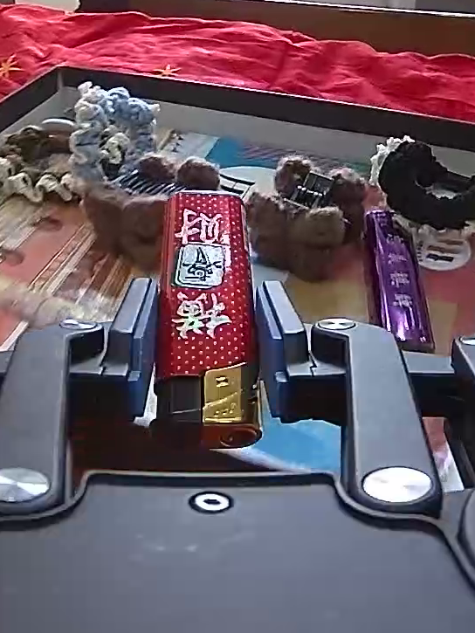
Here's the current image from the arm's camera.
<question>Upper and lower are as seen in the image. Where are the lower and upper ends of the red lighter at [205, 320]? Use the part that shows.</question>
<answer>[208, 448] and [201, 191]</answer>
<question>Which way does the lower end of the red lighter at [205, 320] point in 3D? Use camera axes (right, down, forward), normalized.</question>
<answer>(0.06, 0.73, -0.68)</answer>
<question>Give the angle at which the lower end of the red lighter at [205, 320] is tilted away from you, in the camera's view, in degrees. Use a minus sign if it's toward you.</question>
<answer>-45</answer>
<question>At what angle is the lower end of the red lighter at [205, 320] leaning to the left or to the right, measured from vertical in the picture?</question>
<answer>To the right by 1°.</answer>
